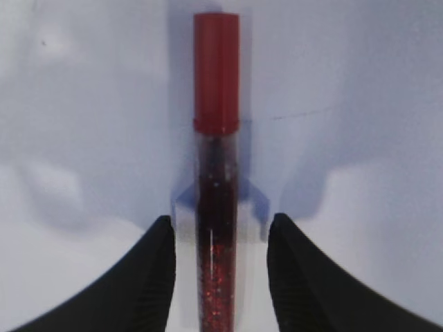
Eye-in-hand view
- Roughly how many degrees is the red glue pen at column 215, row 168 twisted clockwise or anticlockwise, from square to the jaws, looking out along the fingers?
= 0°
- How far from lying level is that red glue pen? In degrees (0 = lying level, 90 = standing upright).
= 2°
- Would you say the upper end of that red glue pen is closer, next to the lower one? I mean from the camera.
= yep
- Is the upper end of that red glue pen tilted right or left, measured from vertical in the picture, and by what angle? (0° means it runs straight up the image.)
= 1° left
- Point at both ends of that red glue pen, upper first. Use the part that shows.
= column 214, row 12 and column 217, row 331
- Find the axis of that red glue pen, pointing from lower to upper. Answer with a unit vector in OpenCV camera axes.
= [0.00, -0.91, -0.42]
